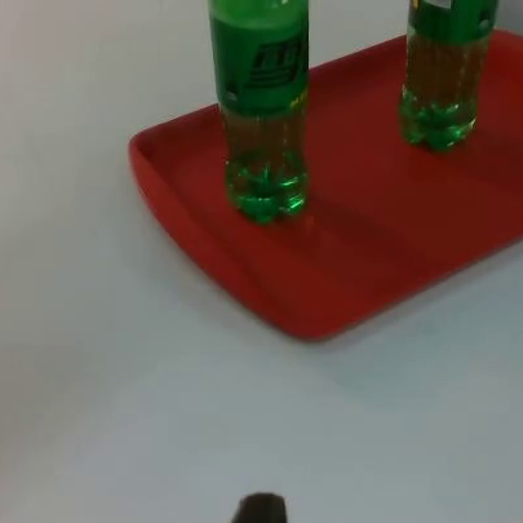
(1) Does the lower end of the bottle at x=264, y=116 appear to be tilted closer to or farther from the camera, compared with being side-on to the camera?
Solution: Farther from the camera.
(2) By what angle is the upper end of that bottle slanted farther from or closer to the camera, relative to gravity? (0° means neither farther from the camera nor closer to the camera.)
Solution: 5 degrees closer to the camera.
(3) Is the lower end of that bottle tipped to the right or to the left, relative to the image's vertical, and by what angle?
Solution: 2 degrees to the right.
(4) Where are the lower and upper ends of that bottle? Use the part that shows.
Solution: x=268, y=222 and x=259, y=0
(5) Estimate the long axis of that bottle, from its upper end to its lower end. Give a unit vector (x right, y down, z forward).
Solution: x=0.03, y=0.66, z=0.75
